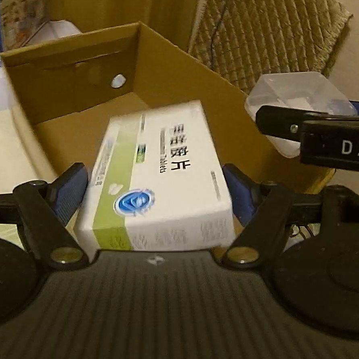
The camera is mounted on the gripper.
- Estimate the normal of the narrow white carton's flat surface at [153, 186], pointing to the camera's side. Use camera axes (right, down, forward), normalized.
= [-0.20, -0.74, -0.64]
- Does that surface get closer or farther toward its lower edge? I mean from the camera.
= Closer.
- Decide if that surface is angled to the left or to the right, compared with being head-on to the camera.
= To the left.
